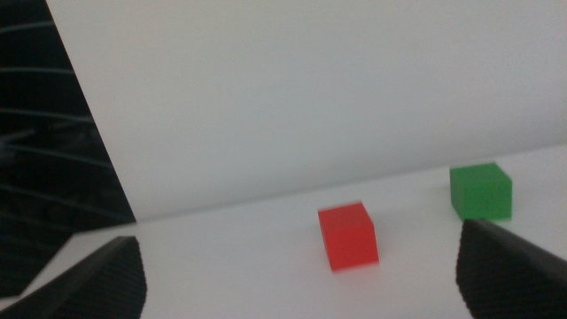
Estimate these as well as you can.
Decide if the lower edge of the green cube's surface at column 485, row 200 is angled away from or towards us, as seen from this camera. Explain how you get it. Normal (right, down, forward): (-0.24, 0.38, -0.89)
Result: Away
